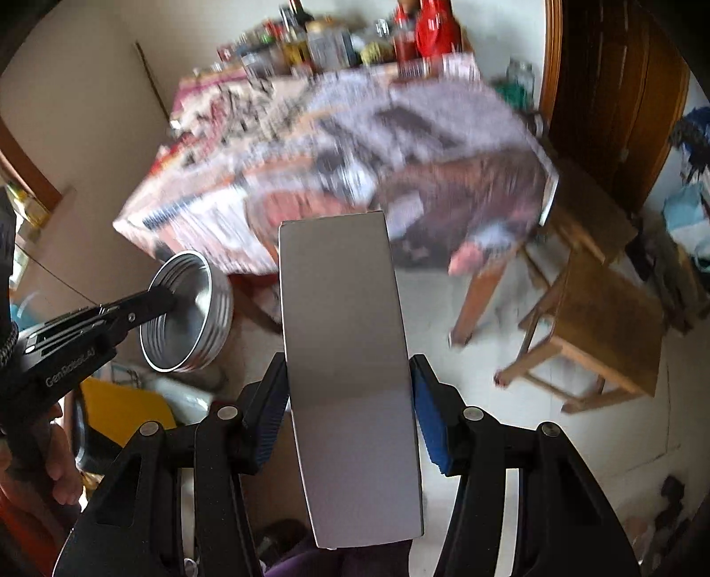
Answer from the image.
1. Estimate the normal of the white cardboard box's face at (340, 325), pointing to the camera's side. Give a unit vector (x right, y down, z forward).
[0.02, -0.34, -0.94]
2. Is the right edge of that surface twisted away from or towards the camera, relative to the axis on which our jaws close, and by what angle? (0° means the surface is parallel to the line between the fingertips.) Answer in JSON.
{"direction": "towards", "degrees": 1}
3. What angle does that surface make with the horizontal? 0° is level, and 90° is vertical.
15 degrees
